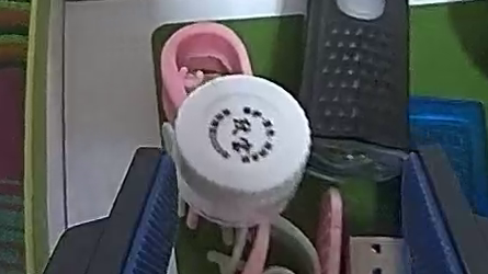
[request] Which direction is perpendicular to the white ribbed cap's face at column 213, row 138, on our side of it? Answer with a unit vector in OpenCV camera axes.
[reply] (0.08, -0.45, -0.89)
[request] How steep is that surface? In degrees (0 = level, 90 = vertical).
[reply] 3 deg
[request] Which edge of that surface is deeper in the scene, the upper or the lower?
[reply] Upper
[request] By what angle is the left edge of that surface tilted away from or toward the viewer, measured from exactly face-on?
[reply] Toward by 3 deg
